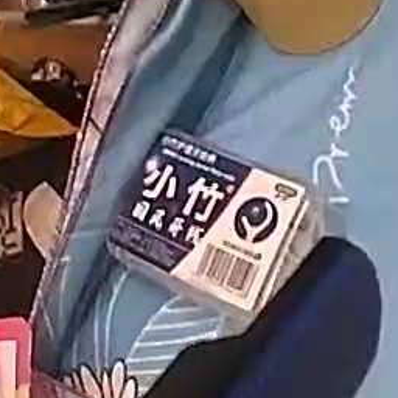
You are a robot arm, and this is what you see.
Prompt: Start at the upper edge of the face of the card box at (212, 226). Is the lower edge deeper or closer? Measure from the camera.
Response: Closer

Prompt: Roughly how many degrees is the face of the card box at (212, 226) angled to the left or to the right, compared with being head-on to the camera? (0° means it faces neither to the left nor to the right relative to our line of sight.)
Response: 32 degrees left

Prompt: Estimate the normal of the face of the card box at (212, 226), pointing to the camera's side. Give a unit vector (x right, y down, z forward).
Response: x=-0.49, y=-0.40, z=-0.77

